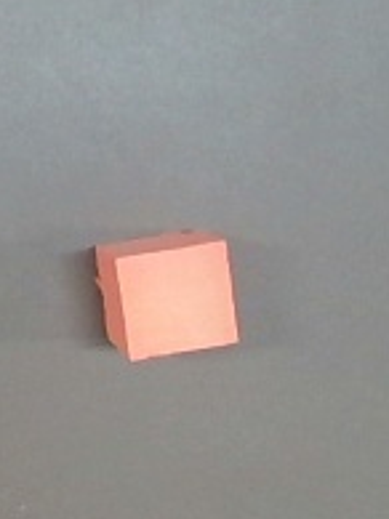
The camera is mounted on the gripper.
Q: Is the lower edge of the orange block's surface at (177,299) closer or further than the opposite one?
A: Further
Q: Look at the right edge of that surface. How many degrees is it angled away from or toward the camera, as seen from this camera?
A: 14 deg away
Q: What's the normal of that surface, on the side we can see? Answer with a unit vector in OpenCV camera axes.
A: (0.26, 0.15, -0.96)
